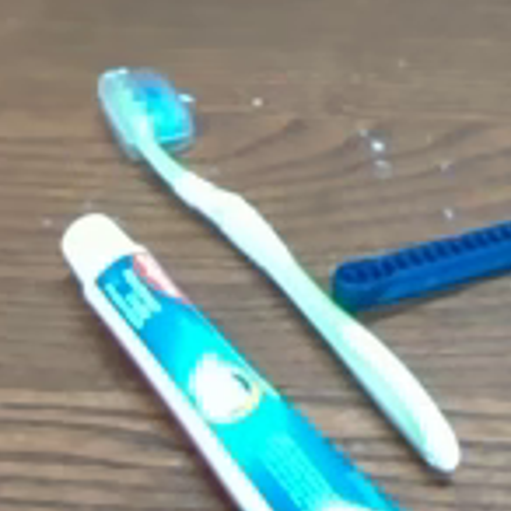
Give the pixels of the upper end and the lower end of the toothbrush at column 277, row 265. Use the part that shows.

column 99, row 78 and column 463, row 459

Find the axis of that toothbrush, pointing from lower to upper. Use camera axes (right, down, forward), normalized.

[-0.54, -0.56, 0.63]

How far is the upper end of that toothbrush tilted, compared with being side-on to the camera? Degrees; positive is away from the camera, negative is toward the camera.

40

